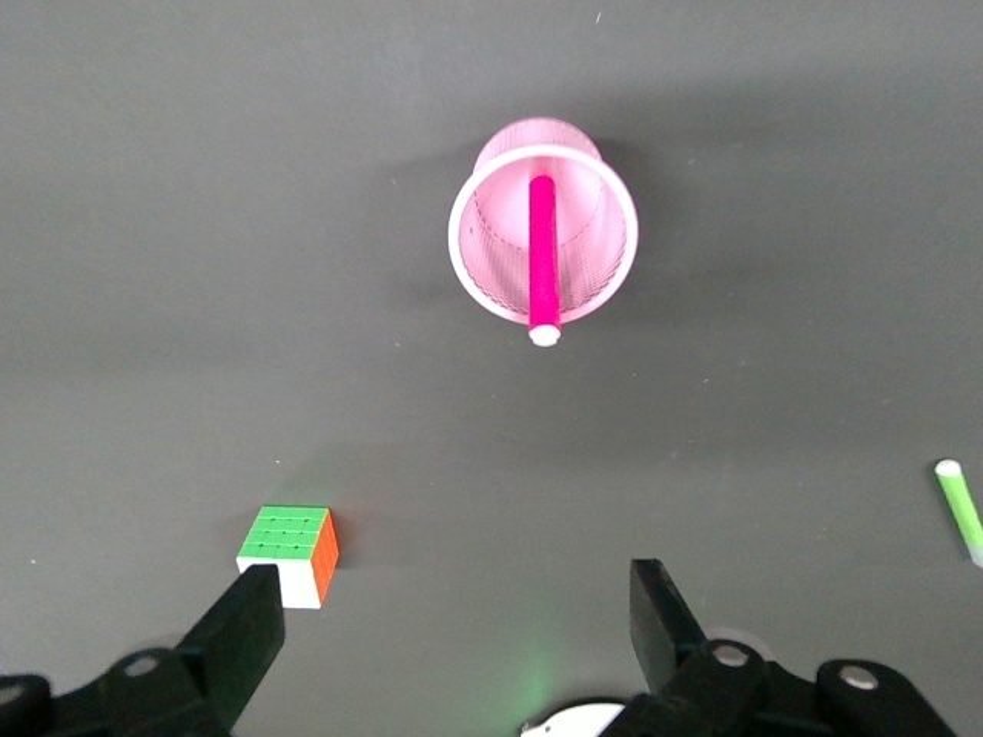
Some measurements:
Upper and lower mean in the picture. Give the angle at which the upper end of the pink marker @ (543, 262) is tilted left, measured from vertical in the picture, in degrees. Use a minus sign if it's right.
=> 0
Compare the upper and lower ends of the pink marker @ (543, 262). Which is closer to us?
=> The lower end
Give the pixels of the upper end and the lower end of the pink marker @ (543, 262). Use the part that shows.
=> (543, 175) and (543, 346)
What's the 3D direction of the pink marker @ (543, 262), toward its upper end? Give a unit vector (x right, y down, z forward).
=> [0.04, -0.88, 0.48]
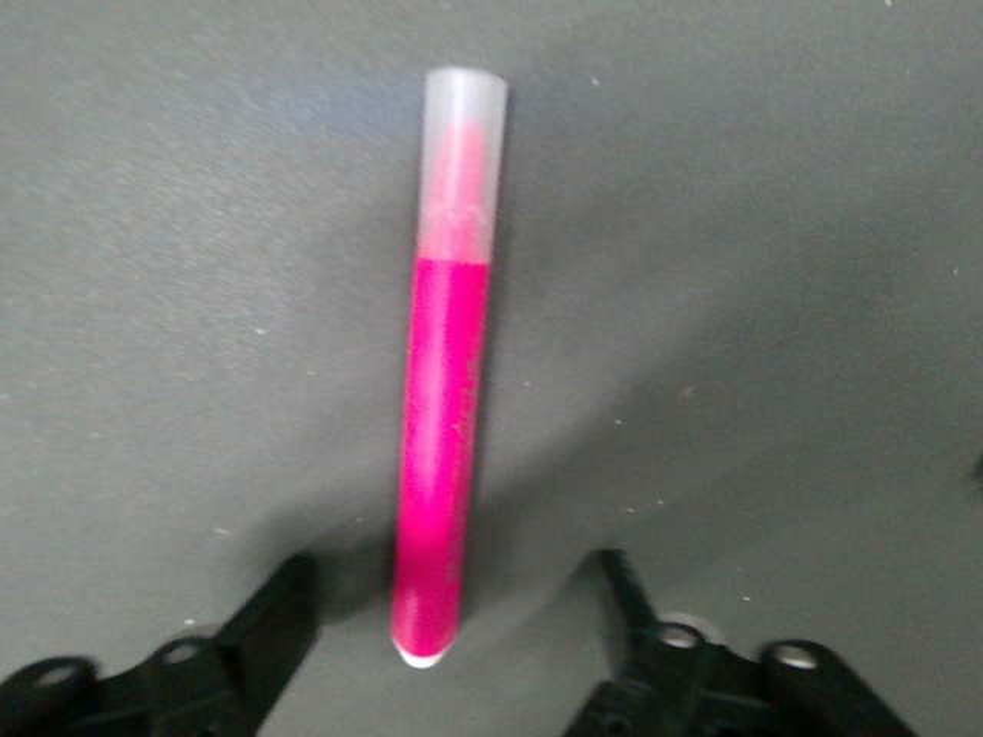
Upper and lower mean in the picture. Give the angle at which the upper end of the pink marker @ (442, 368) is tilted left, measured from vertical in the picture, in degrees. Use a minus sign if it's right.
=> -4
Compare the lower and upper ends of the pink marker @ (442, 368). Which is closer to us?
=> The upper end
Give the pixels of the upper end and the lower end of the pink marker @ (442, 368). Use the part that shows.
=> (465, 68) and (420, 667)
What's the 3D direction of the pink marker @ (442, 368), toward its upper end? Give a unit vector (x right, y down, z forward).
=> [0.09, -0.97, -0.22]
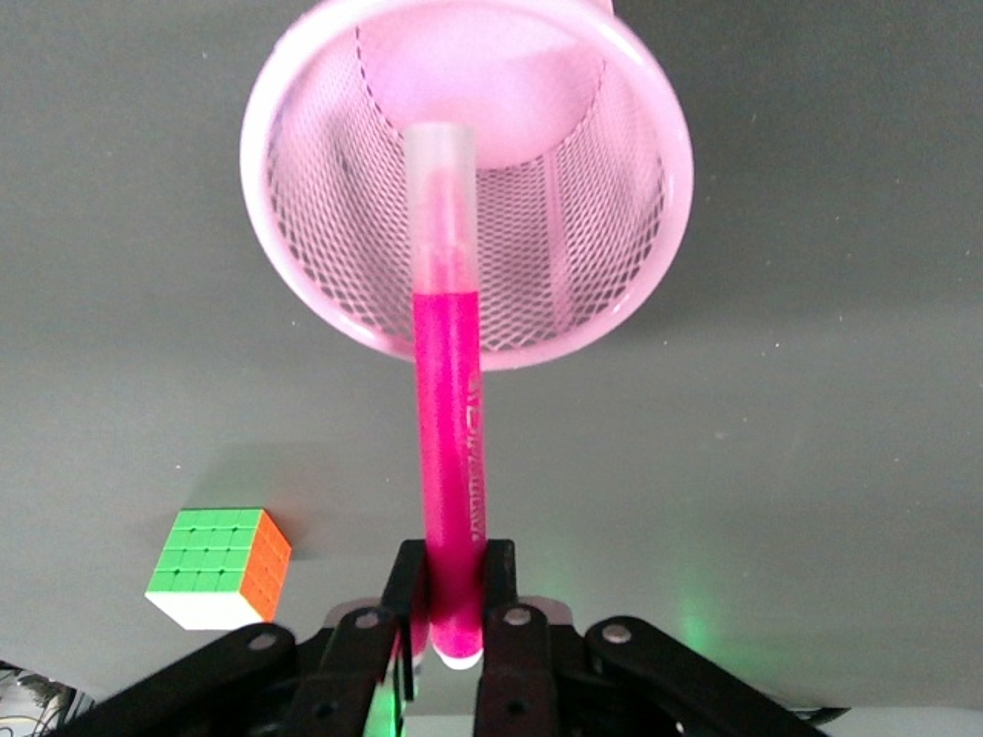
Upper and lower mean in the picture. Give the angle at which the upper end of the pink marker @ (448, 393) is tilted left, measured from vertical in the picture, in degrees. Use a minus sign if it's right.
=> 3
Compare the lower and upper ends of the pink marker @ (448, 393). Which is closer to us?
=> The upper end
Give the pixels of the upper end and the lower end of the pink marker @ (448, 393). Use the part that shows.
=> (437, 123) and (461, 668)
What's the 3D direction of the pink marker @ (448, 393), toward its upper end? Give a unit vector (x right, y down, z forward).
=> [-0.03, -0.98, -0.18]
